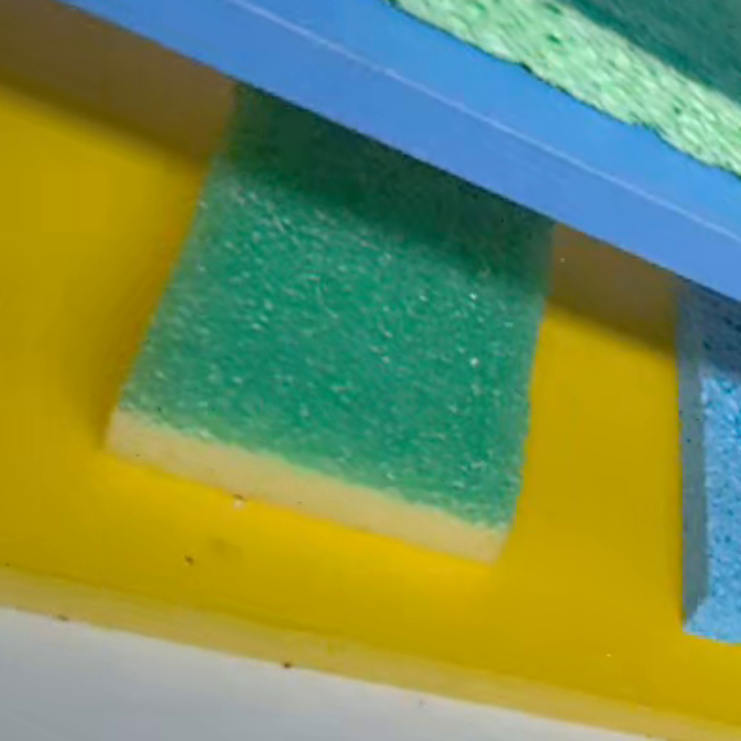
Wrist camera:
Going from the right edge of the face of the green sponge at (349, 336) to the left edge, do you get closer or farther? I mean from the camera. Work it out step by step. Normal (right, down, forward): x=0.29, y=-0.63, z=-0.72
Result: closer
